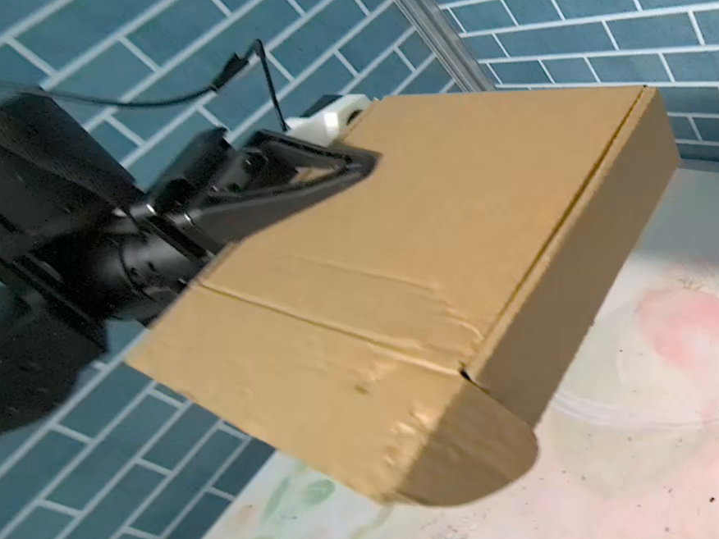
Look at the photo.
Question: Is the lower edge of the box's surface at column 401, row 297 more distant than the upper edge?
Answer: No.

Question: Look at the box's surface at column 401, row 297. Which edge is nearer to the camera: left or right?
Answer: The right edge.

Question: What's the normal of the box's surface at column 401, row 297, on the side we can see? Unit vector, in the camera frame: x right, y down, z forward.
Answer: [-0.63, -0.62, -0.46]

